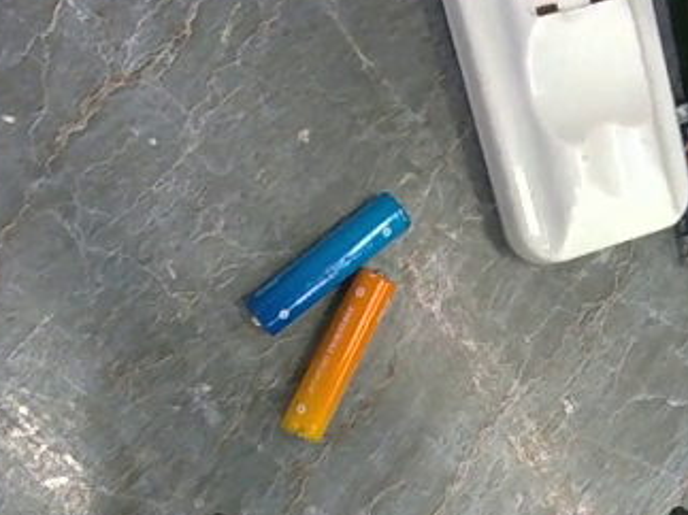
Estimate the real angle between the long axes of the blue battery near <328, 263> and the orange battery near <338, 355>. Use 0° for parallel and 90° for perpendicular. 24°
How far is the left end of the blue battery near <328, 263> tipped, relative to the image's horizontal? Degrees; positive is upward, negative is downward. -39
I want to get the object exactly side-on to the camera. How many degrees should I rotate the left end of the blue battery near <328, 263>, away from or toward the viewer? turn it away from the viewer by 7°
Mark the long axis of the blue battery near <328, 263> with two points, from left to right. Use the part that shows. <255, 323> and <401, 204>
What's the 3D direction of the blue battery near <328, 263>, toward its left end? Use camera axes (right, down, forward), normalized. [-0.77, 0.62, -0.15]
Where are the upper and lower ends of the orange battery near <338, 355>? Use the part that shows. <378, 273> and <298, 436>
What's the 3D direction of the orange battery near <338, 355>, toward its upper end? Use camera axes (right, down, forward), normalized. [0.45, -0.89, 0.09]
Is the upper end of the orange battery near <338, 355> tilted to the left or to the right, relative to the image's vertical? right
